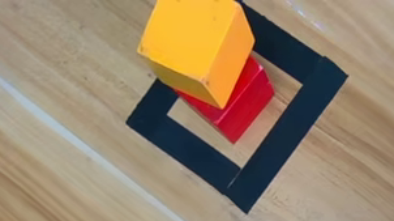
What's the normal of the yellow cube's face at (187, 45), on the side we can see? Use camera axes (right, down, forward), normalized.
(-0.31, -0.30, -0.90)
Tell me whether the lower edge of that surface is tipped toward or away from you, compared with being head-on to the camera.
toward
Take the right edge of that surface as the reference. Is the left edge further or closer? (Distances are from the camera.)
further
